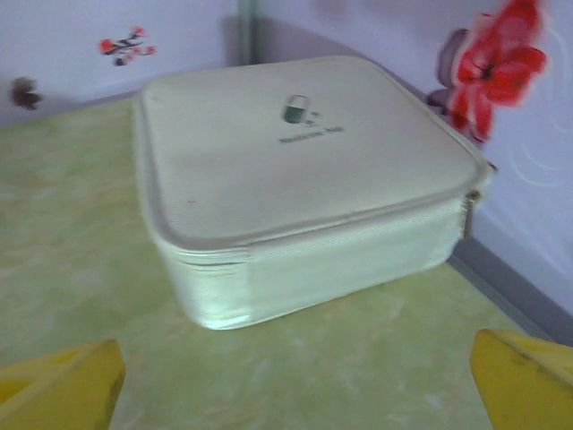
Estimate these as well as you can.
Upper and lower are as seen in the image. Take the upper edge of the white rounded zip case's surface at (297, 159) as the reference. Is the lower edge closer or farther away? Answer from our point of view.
Closer.
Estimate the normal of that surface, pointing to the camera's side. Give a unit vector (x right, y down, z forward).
(0.03, -0.65, -0.76)
